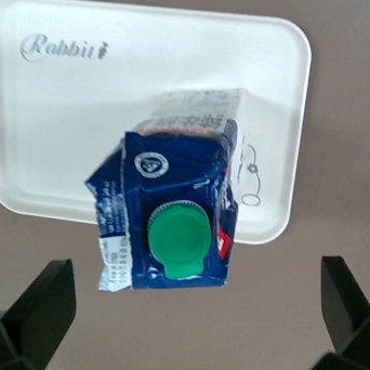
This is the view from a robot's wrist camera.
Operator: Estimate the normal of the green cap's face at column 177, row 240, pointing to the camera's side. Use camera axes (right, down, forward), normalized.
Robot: (0.06, 0.16, -0.98)
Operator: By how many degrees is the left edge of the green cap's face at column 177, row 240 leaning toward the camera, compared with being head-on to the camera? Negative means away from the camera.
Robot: 3
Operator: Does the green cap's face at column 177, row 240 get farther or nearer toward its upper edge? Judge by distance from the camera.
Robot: nearer
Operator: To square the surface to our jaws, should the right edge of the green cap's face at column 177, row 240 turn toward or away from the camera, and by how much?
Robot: turn it toward the camera by 8 degrees
